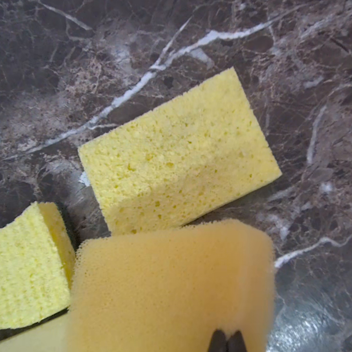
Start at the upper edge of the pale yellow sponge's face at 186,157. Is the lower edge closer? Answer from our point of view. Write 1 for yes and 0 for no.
1
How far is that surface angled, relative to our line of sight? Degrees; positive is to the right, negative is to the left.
-11
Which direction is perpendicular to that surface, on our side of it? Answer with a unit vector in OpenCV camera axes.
x=-0.23, y=-0.13, z=-0.96
